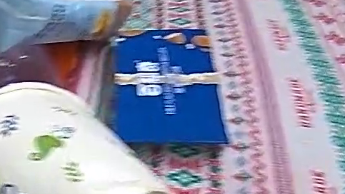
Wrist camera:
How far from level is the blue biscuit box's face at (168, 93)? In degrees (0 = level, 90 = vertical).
3°.
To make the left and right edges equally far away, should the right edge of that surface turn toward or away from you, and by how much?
Turn it 2° toward me.
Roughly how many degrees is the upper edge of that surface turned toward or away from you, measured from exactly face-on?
47° away.
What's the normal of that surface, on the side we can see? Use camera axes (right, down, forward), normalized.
[0.04, -0.73, -0.69]
